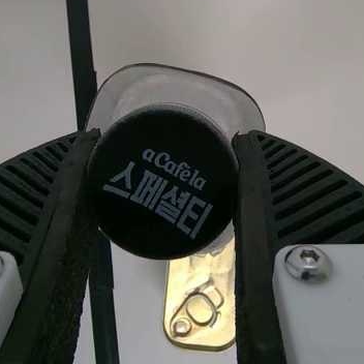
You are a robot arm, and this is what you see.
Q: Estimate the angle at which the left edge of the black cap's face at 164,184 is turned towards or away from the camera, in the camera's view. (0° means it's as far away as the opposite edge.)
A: Away from the camera by 5°
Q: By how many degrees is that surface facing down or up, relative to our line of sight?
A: Down by 15°
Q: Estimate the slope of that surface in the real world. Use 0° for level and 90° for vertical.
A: 13°
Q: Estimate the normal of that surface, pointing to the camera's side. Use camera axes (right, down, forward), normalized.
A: [-0.05, 0.26, -0.96]
